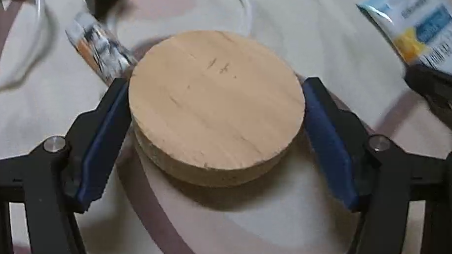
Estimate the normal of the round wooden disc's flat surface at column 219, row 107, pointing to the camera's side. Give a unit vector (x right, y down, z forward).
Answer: x=0.09, y=-0.44, z=-0.89
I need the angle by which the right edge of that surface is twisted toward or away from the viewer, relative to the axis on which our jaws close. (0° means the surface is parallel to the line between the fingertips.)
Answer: away by 3 degrees
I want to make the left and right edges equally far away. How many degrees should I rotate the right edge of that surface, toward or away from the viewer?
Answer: turn it toward the viewer by 5 degrees
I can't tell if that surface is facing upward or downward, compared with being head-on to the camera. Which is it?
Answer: up
